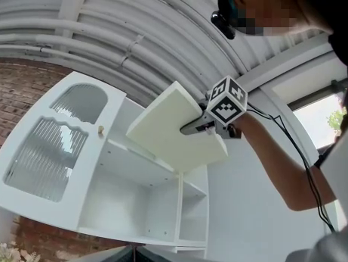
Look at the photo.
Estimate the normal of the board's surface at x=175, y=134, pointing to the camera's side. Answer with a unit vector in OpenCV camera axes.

[0.06, 0.59, -0.81]

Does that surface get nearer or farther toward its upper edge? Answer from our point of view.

Nearer

